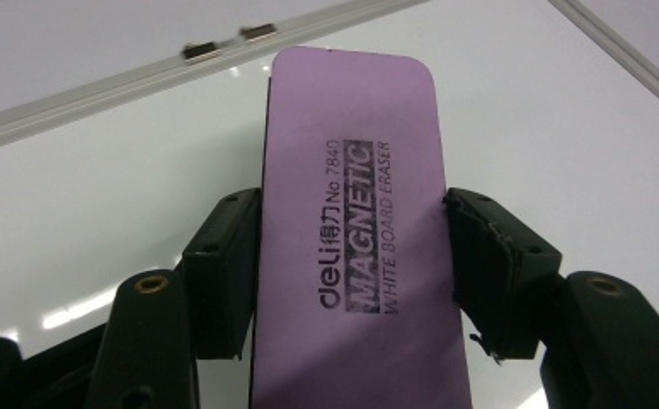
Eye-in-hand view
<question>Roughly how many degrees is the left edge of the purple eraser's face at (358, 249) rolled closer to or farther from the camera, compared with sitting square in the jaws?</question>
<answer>6° closer.</answer>
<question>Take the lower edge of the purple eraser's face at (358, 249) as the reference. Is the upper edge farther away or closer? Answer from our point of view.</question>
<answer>Farther away.</answer>
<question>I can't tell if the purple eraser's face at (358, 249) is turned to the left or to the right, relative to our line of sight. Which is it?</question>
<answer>Right.</answer>
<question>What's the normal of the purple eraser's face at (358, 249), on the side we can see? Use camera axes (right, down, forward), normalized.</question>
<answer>[0.14, -0.34, -0.93]</answer>
